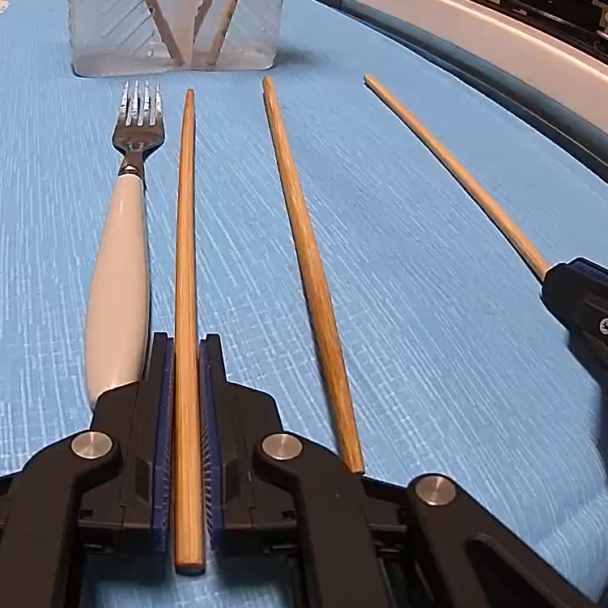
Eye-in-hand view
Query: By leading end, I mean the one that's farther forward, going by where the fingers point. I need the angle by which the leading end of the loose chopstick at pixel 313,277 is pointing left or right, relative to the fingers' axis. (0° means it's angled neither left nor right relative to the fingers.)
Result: 3° right.
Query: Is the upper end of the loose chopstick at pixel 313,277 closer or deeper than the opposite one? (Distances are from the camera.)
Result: Deeper.
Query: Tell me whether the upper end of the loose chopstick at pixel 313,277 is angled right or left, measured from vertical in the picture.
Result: Left.
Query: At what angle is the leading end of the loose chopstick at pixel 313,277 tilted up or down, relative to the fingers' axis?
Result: 21° up.
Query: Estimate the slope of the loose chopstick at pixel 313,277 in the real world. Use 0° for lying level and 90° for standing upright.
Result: 1°.
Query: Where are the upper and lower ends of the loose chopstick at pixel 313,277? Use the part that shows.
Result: 261,79 and 352,476
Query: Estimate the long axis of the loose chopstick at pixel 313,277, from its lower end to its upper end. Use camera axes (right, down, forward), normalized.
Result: x=-0.14, y=-0.71, z=0.69
